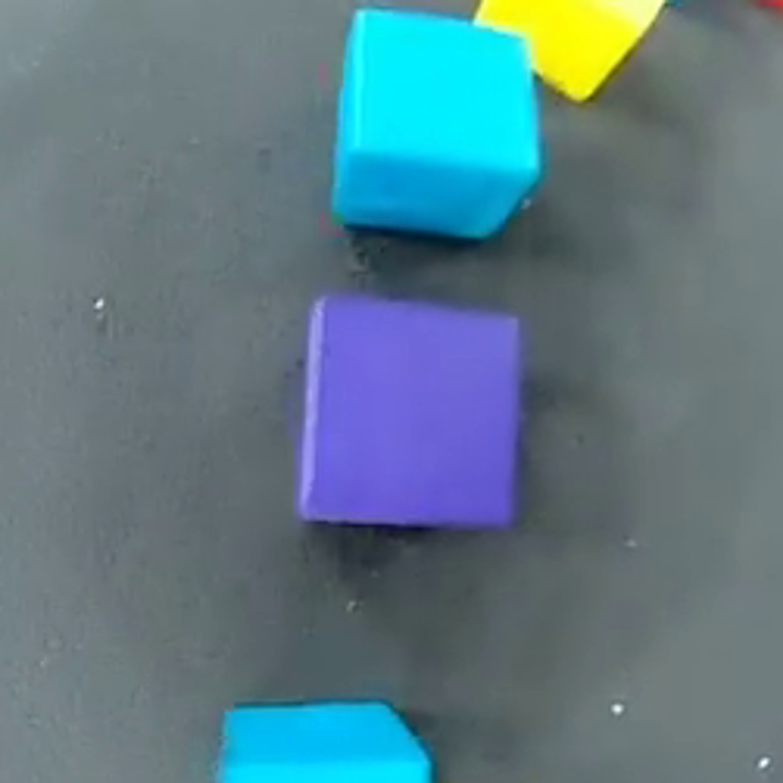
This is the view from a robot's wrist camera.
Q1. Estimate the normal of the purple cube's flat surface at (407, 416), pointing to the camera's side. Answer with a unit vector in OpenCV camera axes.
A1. (0.15, -0.14, -0.98)

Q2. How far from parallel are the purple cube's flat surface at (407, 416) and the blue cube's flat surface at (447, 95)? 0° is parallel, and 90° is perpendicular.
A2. 1°

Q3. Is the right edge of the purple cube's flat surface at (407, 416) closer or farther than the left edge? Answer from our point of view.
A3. farther

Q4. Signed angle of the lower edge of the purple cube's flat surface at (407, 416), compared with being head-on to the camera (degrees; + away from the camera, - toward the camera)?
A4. -6

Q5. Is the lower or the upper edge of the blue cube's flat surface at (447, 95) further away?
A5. upper

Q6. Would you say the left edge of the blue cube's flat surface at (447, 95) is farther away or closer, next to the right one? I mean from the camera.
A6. closer

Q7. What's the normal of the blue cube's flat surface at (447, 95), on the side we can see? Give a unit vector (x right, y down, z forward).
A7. (0.14, -0.13, -0.98)

